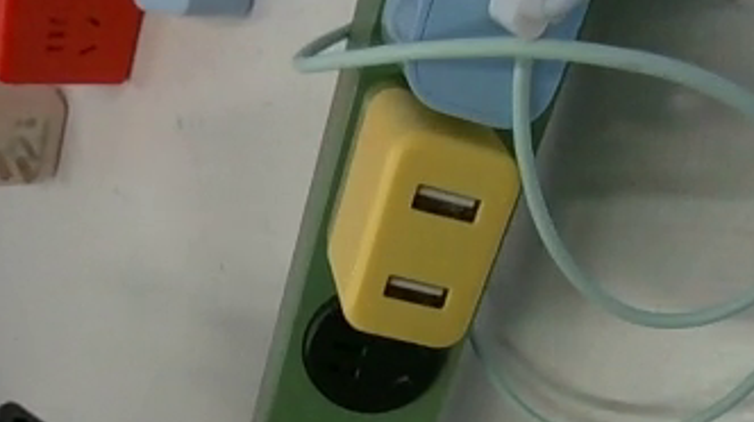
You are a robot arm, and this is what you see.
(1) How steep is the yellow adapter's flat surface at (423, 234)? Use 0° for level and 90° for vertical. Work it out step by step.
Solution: Normal (right, down, forward): (0.07, 0.37, -0.93)
Up: (-0.77, 0.07, -0.63)
Result: 56°.
